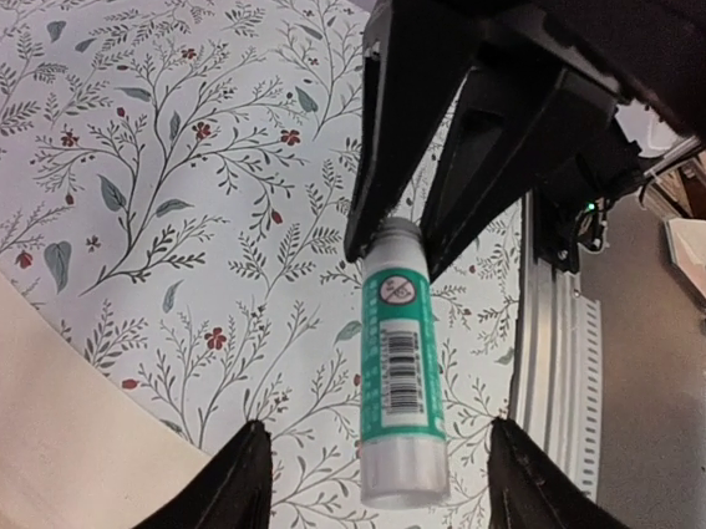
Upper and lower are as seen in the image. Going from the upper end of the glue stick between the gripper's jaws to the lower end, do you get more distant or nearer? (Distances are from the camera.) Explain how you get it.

Ends: lower (406, 508); upper (391, 218)
Axis, upper to lower (right, down, forward): [-0.03, 0.72, -0.69]
Result: Nearer.

